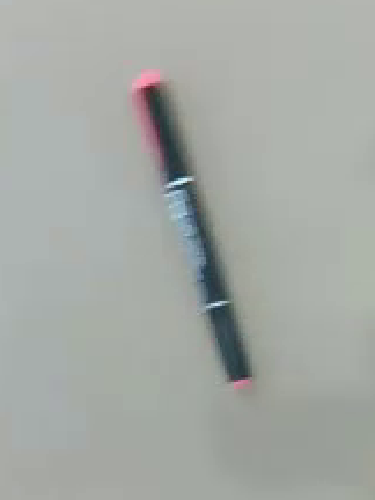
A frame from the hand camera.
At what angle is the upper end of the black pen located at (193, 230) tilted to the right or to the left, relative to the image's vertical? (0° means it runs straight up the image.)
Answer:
to the left by 18 deg
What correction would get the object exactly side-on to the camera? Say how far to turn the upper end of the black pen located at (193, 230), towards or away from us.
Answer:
turn it towards us by 7 deg
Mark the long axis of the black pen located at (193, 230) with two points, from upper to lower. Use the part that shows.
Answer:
(143, 73) and (243, 387)
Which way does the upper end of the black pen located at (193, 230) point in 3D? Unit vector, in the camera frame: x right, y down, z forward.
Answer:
[-0.30, -0.95, 0.10]
